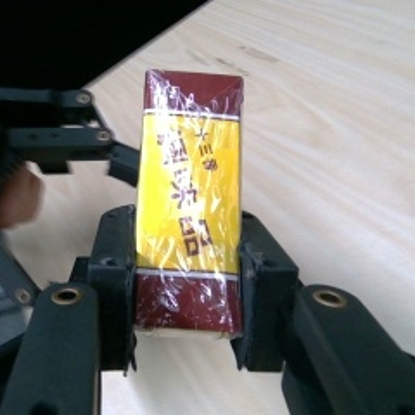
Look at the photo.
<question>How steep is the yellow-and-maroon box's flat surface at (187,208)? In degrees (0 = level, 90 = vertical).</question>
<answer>34 degrees.</answer>
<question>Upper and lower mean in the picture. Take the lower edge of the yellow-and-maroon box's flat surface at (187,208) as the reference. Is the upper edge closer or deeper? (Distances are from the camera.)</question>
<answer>Deeper.</answer>
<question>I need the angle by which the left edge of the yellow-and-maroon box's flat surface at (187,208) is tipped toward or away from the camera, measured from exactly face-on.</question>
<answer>Toward the camera by 5 degrees.</answer>
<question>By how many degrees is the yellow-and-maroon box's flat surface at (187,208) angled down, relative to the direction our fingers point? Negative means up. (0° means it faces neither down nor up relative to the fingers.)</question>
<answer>-31</answer>
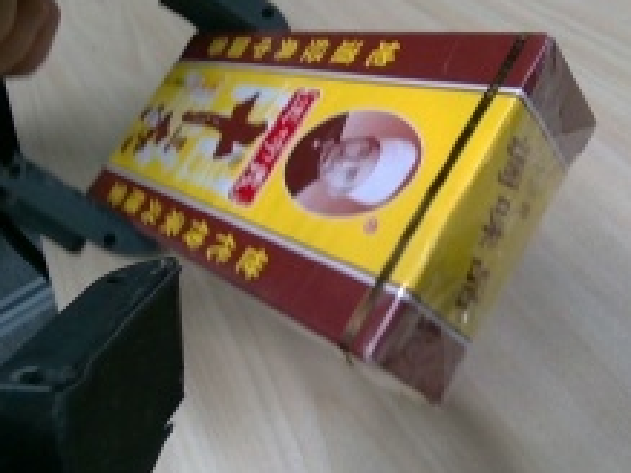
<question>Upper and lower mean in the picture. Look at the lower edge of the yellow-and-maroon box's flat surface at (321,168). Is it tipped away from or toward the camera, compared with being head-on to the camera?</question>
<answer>Toward the camera.</answer>
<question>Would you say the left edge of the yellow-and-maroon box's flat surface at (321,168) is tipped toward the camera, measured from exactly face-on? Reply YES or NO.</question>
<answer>NO</answer>
